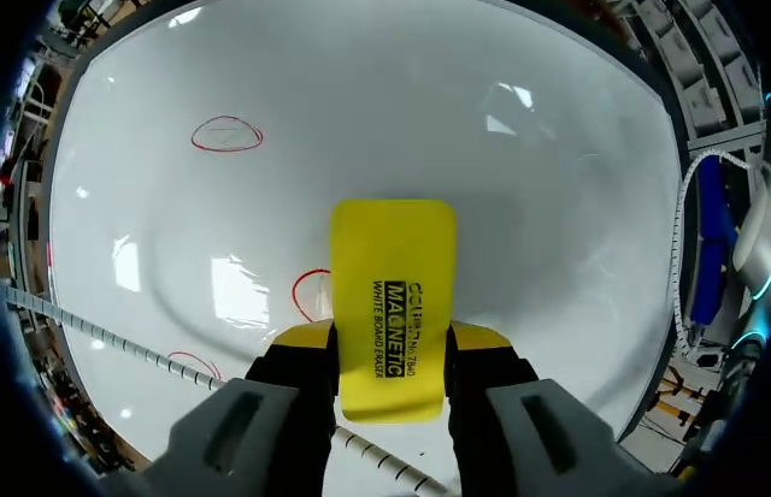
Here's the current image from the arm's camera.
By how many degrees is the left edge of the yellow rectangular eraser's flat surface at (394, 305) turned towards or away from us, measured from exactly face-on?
2 degrees towards
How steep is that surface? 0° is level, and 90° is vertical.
4 degrees
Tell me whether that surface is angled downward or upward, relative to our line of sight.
down
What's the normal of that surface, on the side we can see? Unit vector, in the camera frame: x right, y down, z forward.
[0.00, 0.10, -1.00]
